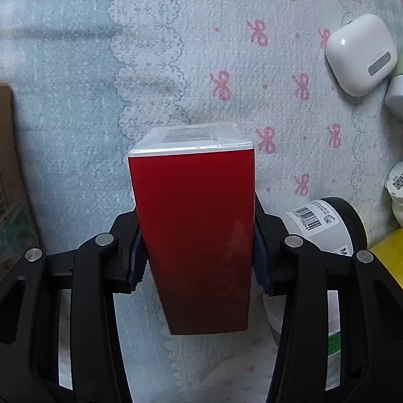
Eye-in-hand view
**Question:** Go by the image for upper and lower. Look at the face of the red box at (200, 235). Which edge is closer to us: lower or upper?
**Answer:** Upper

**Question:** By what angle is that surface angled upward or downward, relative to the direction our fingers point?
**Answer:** 6° up

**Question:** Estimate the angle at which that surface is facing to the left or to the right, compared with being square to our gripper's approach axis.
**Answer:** 0°

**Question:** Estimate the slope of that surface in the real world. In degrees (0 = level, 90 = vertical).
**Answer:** 5°

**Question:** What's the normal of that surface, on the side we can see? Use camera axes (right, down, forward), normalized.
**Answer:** [0.02, 0.43, -0.90]

